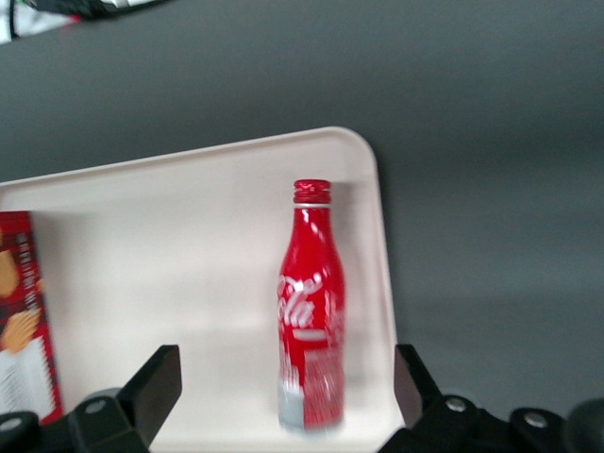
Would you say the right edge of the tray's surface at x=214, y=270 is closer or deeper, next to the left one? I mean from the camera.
closer
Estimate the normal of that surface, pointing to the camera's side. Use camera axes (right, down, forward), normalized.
[-0.19, 0.01, -0.98]
